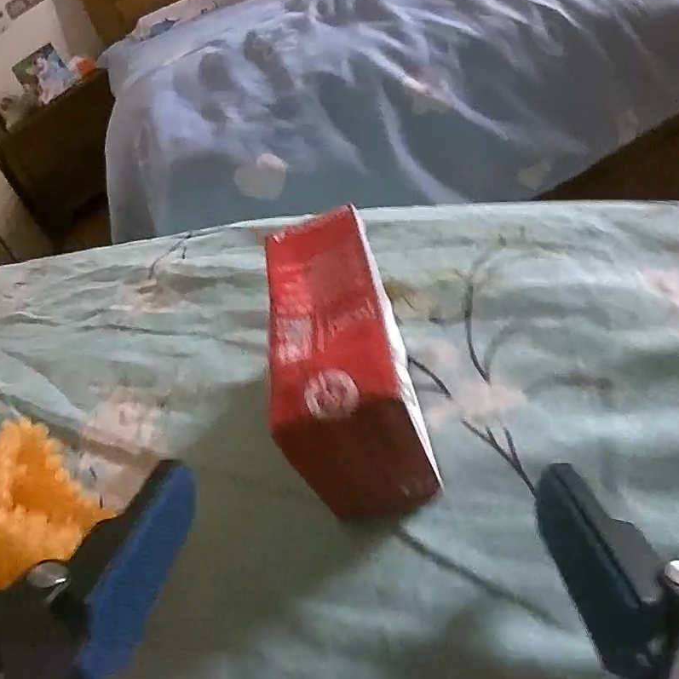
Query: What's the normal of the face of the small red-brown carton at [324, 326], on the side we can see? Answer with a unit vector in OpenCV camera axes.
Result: x=-0.34, y=-0.67, z=-0.66
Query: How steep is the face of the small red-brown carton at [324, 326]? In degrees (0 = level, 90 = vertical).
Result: 1°
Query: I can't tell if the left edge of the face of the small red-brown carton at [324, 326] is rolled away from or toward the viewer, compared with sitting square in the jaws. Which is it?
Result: Away
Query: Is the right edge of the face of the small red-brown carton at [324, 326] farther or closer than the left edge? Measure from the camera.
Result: Closer
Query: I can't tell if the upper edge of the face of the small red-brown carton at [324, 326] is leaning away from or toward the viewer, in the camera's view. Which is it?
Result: Away
